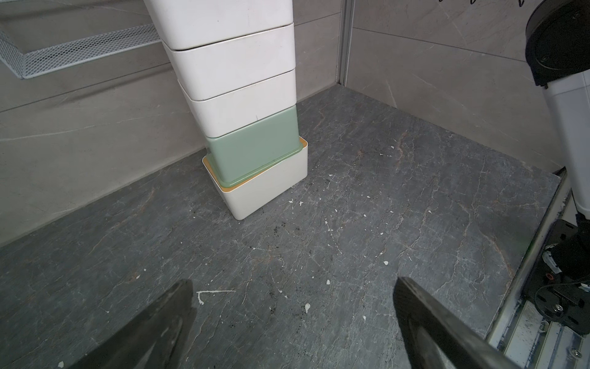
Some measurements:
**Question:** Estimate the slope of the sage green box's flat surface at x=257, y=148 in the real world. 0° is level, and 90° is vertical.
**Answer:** 89 degrees.

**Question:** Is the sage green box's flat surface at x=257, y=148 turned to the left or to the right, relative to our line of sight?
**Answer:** Right.

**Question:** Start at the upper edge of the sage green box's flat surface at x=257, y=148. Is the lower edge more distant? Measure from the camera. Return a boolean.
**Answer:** True

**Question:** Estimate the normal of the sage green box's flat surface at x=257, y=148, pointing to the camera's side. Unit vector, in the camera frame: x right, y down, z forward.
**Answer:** [0.56, 0.58, -0.59]

